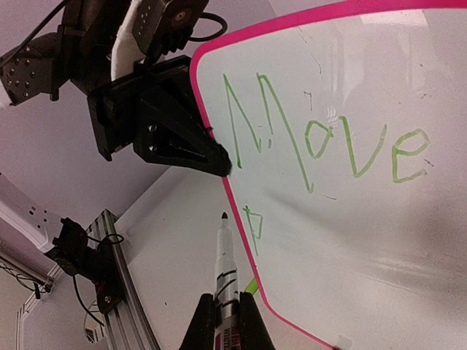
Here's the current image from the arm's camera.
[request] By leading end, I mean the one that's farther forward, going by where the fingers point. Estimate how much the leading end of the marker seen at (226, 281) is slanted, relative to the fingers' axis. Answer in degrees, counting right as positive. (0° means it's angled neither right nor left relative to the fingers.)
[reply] -1
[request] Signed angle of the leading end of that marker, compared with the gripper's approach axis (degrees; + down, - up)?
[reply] 0
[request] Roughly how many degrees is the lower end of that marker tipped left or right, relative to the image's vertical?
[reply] 1 deg right
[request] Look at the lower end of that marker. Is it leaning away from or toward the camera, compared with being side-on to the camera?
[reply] toward
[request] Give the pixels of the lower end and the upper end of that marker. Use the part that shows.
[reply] (227, 349) and (224, 212)
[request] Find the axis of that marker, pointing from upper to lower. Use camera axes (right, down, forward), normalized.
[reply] [0.04, 0.44, -0.90]
